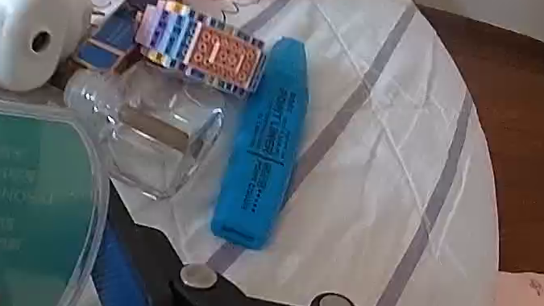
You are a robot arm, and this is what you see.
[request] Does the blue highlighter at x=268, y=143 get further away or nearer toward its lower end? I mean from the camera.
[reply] nearer
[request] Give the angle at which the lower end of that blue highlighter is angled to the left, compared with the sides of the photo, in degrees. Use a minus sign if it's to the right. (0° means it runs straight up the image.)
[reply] 16
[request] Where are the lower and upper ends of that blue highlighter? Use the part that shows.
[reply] x=235, y=244 and x=292, y=39
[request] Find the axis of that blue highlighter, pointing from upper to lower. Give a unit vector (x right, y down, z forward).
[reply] x=-0.20, y=0.73, z=-0.65
